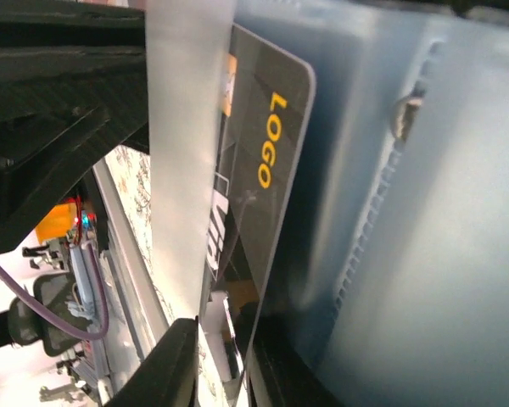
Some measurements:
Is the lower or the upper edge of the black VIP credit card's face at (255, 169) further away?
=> lower
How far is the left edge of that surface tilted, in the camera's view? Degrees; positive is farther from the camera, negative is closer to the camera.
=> 59
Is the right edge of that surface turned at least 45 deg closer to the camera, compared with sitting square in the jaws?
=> yes
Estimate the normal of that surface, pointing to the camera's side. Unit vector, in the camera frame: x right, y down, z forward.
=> (-0.85, 0.17, -0.50)
